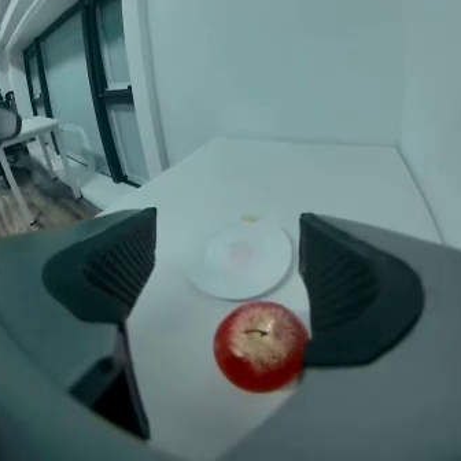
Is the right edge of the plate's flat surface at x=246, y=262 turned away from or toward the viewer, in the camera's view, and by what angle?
toward the viewer by 4 deg
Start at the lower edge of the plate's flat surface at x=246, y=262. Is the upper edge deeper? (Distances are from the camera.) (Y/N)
Y
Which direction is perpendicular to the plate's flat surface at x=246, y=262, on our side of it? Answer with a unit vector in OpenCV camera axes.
(-0.11, -0.60, -0.80)
